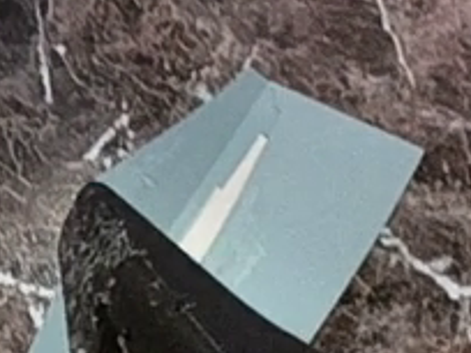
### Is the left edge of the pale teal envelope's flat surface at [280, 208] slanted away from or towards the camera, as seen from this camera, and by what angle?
7° away

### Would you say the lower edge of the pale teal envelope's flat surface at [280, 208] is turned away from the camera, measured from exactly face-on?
No

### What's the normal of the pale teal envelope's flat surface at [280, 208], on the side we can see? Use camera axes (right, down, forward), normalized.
(-0.16, -0.37, -0.92)

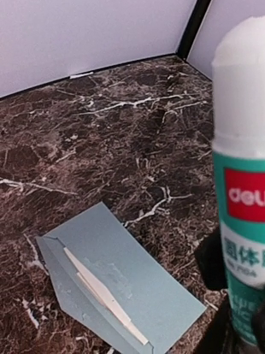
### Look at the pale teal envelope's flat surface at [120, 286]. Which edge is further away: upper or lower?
Upper

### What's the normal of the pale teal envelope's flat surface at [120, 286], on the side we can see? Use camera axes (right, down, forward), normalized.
(0.14, -0.65, -0.75)

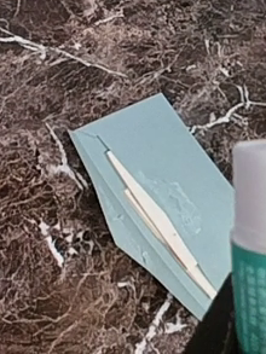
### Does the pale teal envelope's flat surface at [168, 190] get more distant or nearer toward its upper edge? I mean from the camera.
More distant

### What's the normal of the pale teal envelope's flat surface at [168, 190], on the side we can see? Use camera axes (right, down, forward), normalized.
(0.27, -0.38, -0.88)

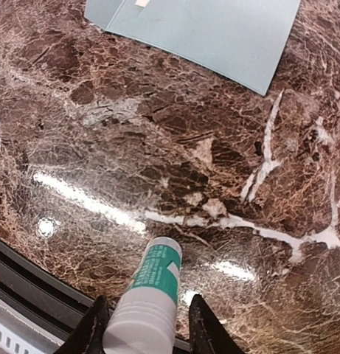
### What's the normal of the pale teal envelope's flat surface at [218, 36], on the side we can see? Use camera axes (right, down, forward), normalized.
(-0.08, 0.08, -0.99)

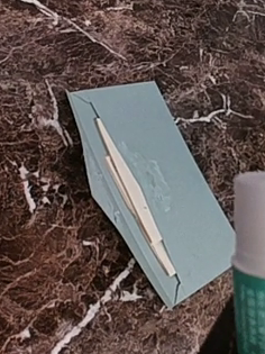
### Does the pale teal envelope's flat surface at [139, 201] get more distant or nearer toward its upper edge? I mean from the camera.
More distant

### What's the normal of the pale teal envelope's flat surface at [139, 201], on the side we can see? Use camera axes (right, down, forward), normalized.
(0.43, -0.38, -0.82)

